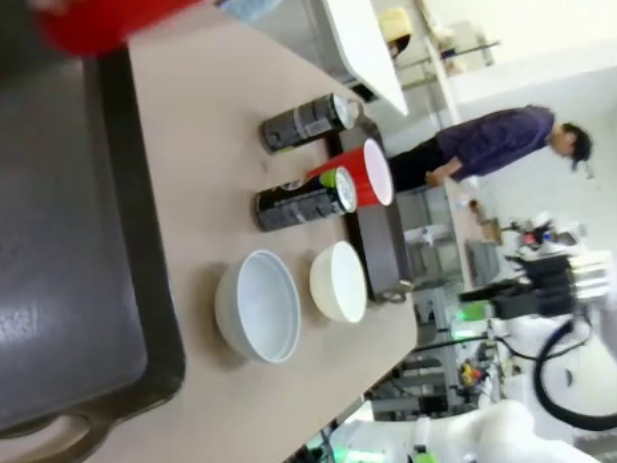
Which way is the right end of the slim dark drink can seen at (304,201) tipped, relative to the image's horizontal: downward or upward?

Up.

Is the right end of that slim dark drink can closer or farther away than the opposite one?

Closer.

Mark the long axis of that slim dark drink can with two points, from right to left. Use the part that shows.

(355,188) and (254,215)

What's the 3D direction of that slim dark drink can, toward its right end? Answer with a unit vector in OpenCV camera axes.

(0.88, -0.21, -0.43)

